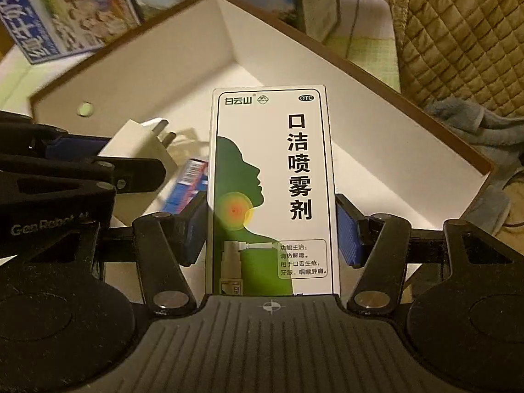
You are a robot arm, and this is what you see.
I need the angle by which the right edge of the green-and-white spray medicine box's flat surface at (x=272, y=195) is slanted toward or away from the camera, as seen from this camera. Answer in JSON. {"direction": "toward", "degrees": 2}
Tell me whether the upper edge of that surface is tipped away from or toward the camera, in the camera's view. away
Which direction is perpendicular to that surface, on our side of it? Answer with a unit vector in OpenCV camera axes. [-0.06, -0.25, -0.97]
